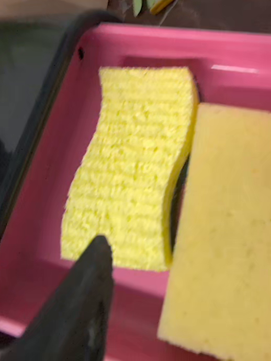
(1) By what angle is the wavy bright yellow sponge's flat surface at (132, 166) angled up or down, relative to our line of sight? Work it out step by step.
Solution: Normal (right, down, forward): [-0.39, -0.11, -0.91]
Result: Up by 9°
